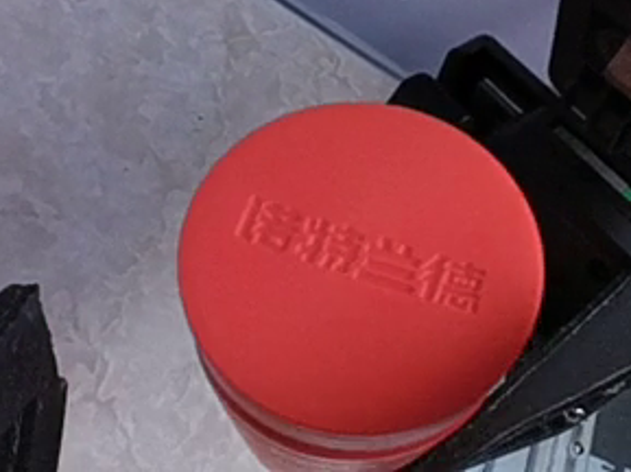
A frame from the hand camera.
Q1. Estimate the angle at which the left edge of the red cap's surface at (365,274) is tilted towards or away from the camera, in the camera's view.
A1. towards by 5 degrees

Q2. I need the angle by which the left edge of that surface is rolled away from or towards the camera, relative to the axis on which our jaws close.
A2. towards by 6 degrees

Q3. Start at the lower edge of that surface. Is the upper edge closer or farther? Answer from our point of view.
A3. farther

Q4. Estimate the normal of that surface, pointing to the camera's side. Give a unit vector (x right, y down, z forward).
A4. x=0.03, y=-0.26, z=-0.97

